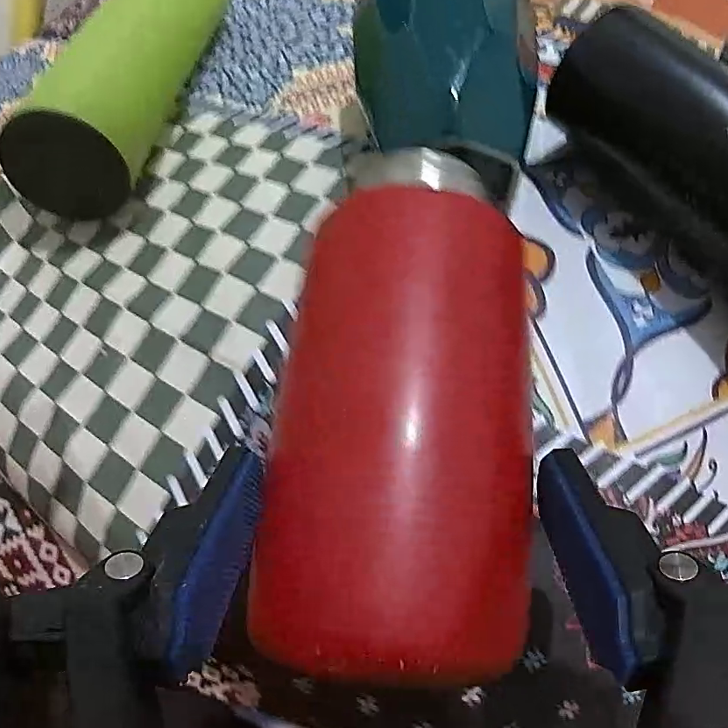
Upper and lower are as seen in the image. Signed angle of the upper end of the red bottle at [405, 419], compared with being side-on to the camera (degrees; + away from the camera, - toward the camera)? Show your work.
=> Ends: upper [433, 151]; lower [374, 683]
Axis, lower to upper (right, down, forward): [0.14, -0.91, 0.38]
Result: 23
